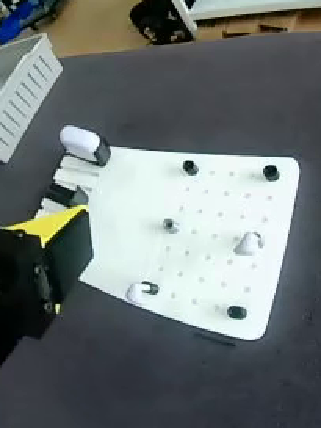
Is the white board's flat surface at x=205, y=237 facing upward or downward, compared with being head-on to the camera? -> upward
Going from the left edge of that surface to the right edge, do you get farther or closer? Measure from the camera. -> closer
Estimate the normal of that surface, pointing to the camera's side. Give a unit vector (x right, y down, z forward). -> (-0.48, -0.36, -0.80)
